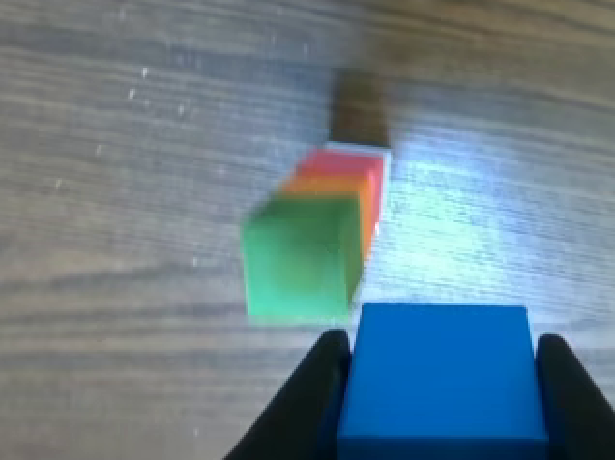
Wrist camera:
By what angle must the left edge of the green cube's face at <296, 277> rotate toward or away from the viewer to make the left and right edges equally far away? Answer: Turn it 15 degrees toward the viewer
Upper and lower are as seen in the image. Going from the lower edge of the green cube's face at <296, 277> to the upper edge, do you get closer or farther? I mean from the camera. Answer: Closer
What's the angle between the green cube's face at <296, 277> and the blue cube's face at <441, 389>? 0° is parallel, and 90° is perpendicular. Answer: 73 degrees
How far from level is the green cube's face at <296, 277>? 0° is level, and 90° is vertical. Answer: 2 degrees
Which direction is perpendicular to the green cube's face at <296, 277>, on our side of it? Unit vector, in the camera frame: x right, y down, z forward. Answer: x=-0.23, y=0.27, z=-0.94
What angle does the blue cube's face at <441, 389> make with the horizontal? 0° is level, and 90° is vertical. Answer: 75 degrees
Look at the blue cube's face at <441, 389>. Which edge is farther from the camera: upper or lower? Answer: The upper edge
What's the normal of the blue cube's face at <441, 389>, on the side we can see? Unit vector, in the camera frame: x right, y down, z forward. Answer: x=-0.07, y=-0.84, z=-0.53
